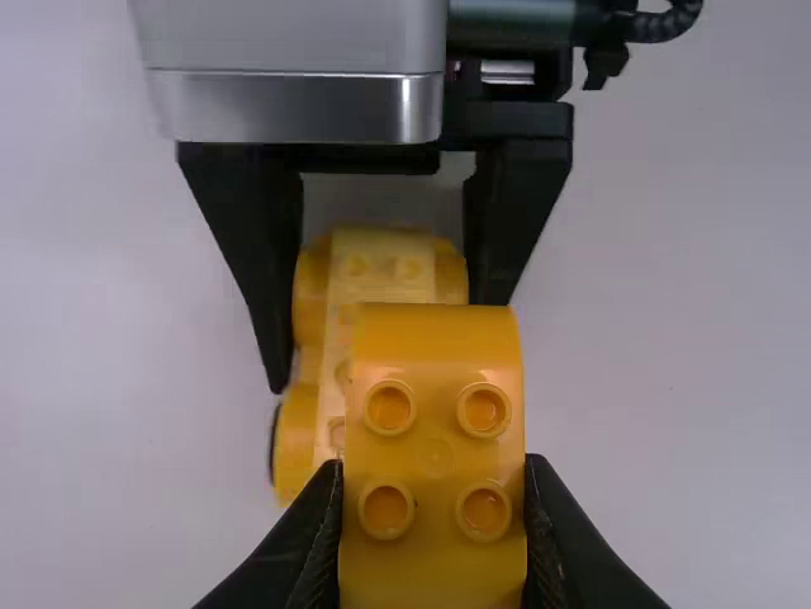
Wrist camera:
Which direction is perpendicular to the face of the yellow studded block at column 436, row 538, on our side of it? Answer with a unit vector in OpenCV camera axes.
(-0.06, -0.19, -0.98)
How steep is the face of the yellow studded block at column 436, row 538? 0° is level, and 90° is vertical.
7°
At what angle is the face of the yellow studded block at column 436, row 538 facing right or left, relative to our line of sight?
0°
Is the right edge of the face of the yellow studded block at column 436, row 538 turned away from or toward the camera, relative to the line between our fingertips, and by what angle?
Toward by 2°
